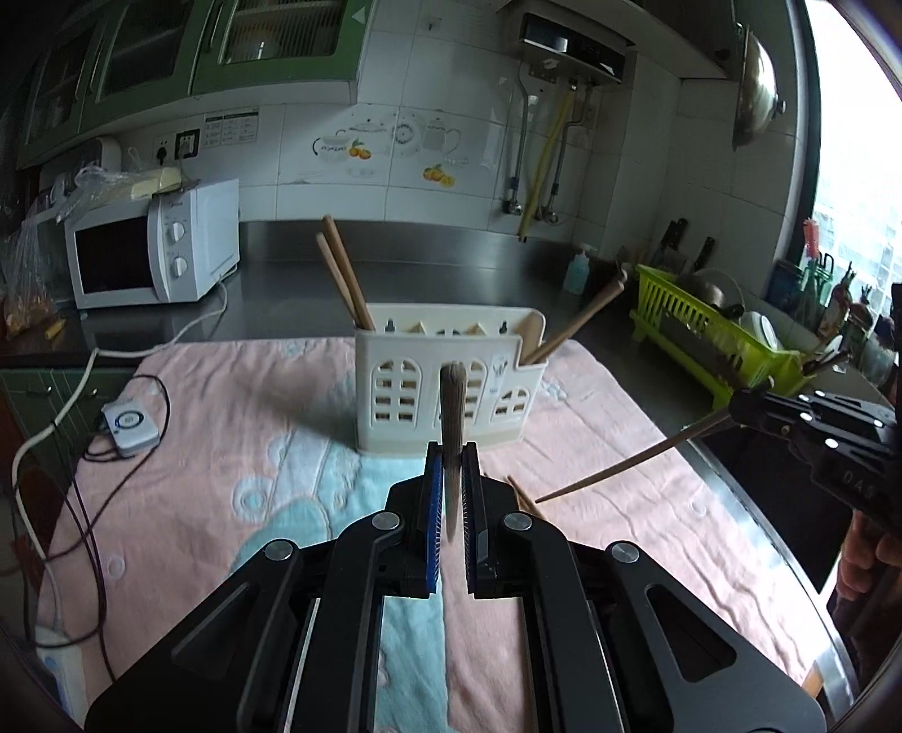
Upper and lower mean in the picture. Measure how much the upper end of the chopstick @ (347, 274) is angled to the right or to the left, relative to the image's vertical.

21 degrees left

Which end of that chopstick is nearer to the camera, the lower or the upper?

Upper

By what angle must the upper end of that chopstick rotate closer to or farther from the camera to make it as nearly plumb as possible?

Turn it 5 degrees farther from the camera

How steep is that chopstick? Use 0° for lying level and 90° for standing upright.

68 degrees

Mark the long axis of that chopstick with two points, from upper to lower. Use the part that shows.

(325, 215) and (371, 332)

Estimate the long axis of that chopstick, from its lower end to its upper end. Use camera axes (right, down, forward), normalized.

(-0.20, -0.72, -0.67)

